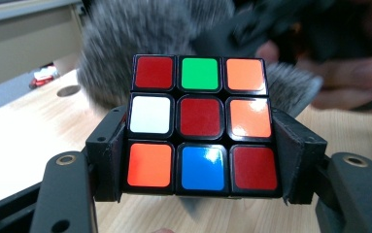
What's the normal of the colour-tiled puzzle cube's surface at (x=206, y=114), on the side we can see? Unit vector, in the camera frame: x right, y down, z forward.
(0.01, -0.27, -0.96)
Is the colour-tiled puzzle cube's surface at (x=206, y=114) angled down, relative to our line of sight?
no
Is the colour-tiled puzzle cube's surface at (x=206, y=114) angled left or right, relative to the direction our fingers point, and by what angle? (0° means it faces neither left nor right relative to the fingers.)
left by 4°
